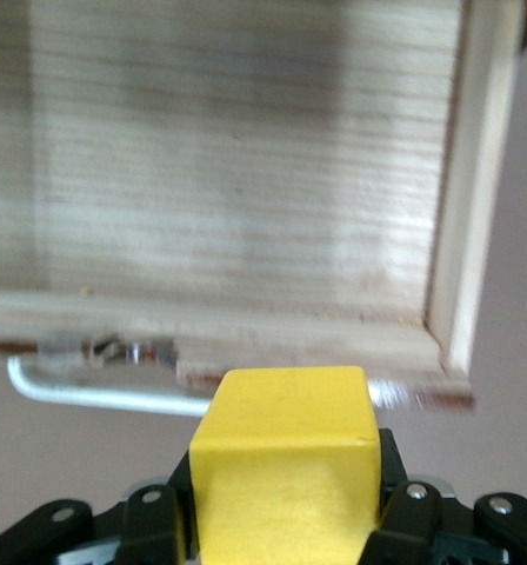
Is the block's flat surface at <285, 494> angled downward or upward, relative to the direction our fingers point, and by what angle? Down by 5 degrees
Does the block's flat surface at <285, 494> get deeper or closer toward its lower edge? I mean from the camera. Deeper
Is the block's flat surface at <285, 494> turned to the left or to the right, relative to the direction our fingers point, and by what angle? 0 degrees
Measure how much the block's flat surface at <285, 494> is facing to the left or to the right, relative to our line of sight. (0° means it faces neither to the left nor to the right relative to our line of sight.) Left by 4 degrees
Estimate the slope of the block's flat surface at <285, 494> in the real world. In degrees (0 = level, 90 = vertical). 2 degrees
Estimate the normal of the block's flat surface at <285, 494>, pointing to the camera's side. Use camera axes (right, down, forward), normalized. (-0.12, 0.19, -0.97)
